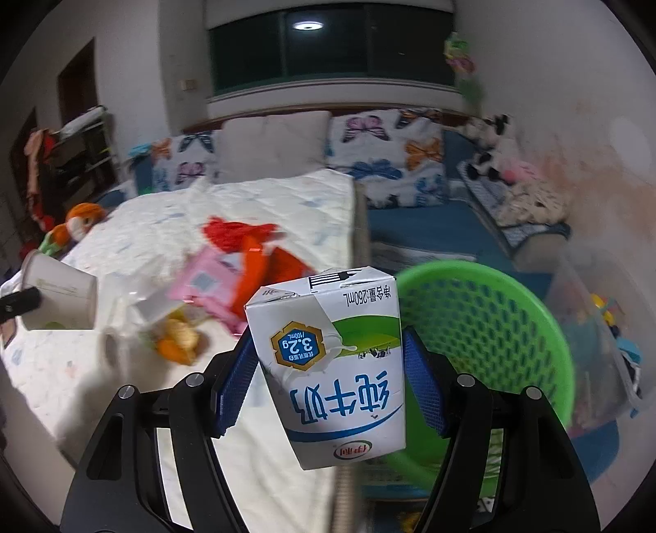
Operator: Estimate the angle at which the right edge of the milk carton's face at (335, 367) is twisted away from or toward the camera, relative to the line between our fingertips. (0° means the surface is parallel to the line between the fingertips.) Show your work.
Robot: Normal (right, down, forward): (0.09, 0.09, -0.99)
Line between the fingertips: (1.00, 0.00, -0.01)
Result: Away from the camera by 6 deg.
